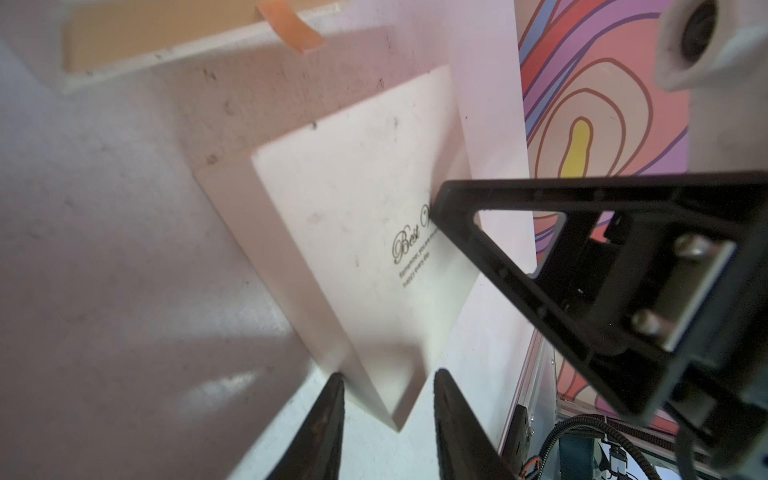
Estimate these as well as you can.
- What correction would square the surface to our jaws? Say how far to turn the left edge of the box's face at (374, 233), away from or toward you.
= turn it 48° away from me
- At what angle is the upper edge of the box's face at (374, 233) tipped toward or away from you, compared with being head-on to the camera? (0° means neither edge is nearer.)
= 4° toward
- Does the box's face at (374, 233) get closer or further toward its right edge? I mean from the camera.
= further
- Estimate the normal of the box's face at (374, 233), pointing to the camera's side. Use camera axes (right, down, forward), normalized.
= x=0.73, y=0.06, z=-0.68
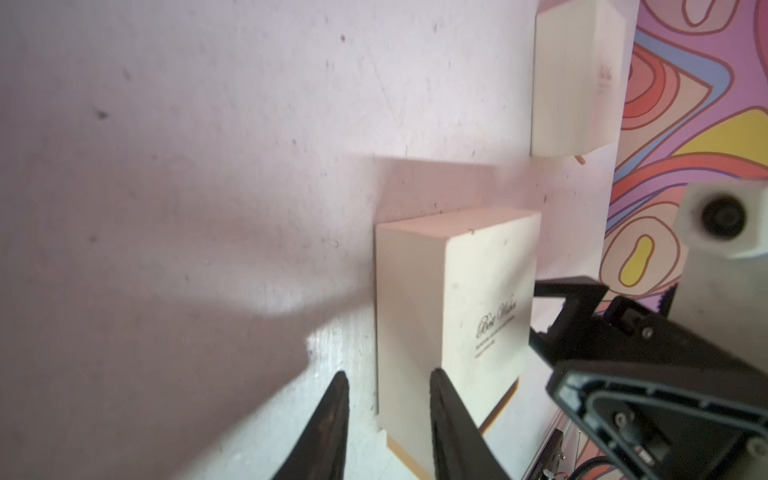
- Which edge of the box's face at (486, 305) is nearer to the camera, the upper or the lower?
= upper
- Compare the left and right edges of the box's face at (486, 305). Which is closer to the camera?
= left
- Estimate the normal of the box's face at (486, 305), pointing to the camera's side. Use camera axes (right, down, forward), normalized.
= x=0.66, y=0.16, z=-0.73
